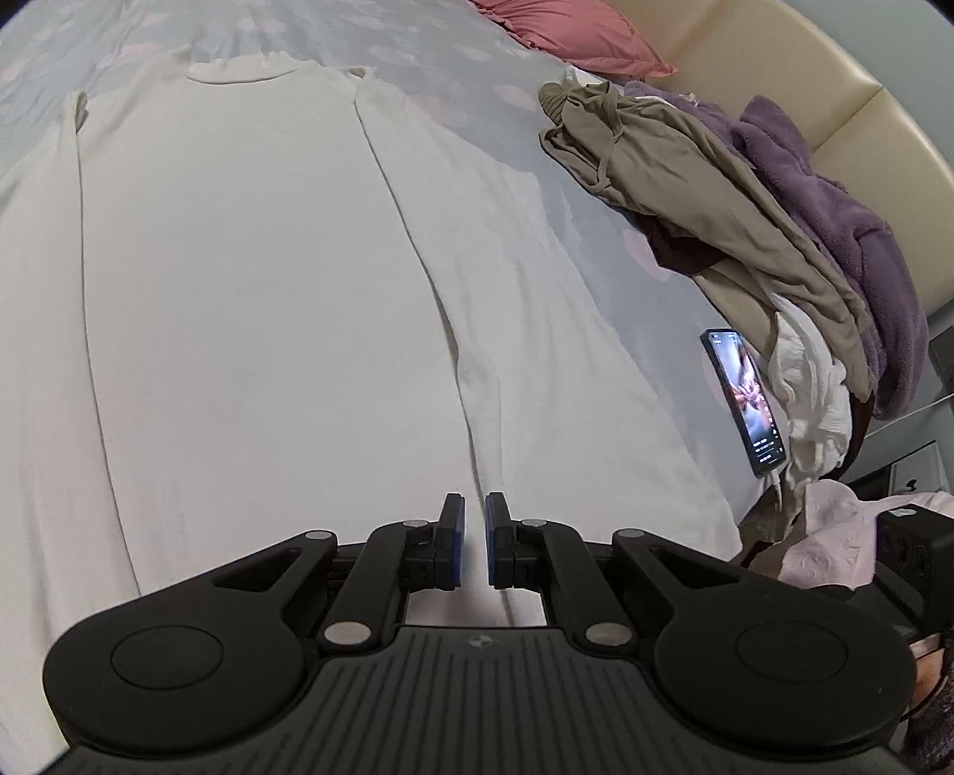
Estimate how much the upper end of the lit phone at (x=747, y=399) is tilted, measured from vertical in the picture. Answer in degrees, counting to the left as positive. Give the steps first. Ends: upper (x=716, y=325); lower (x=773, y=474)
Result: 21
